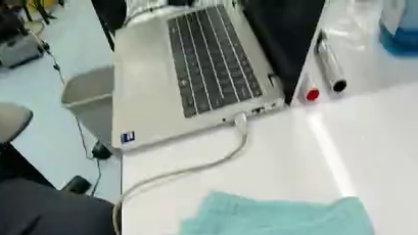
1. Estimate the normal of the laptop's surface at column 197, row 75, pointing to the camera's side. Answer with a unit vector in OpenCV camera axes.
x=-0.25, y=-0.79, z=-0.57
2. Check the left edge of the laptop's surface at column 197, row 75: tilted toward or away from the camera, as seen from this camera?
Away.
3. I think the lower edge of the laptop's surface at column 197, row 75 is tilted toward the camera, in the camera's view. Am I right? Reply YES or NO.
YES
